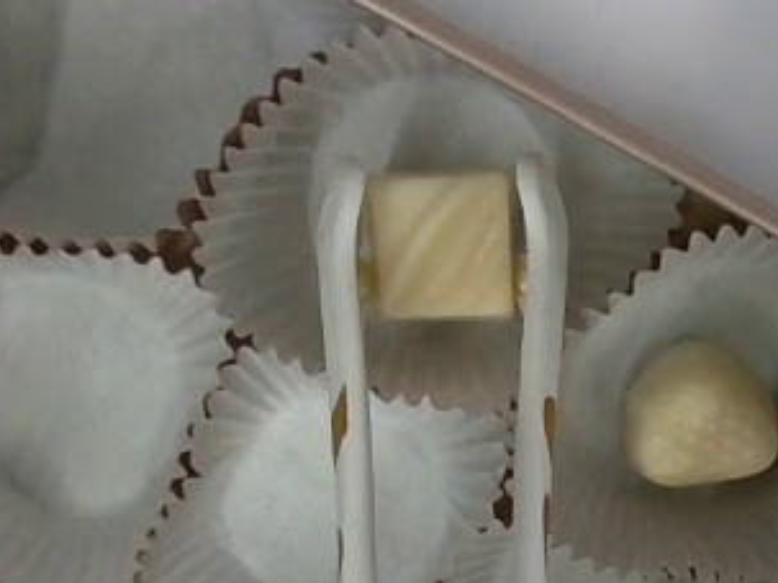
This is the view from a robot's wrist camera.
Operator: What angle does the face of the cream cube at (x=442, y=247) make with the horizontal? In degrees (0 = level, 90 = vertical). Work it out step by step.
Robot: Normal (right, down, forward): x=-0.03, y=0.03, z=-1.00
Up: x=-0.04, y=0.16, z=-0.99
Result: 7 deg
